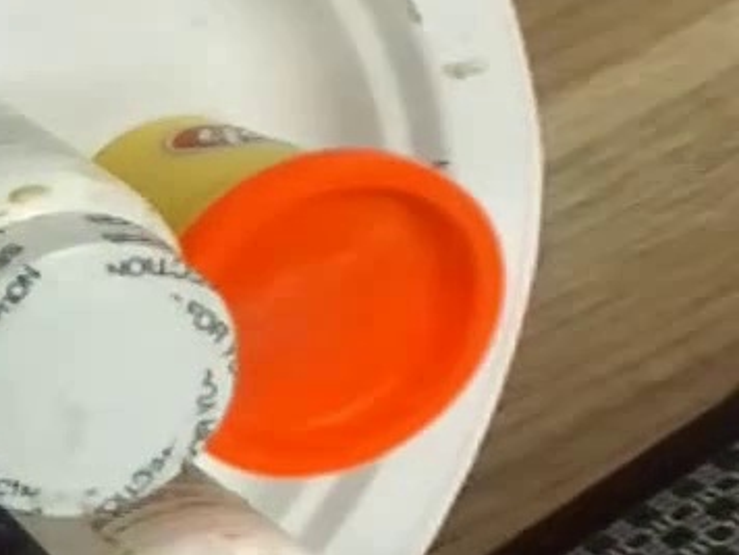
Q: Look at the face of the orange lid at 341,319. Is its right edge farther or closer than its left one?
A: Farther
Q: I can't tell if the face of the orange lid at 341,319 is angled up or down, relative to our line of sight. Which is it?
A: Down
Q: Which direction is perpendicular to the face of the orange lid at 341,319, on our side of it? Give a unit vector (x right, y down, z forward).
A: x=0.53, y=0.33, z=-0.79
